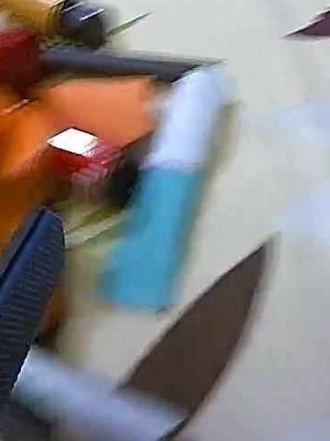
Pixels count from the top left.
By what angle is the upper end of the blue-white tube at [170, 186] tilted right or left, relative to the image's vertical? Right by 17°
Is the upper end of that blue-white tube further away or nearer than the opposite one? Further away
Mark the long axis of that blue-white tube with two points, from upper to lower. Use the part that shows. [208, 63] and [134, 309]
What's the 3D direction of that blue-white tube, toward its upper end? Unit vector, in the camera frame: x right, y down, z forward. (0.26, -0.89, 0.37)
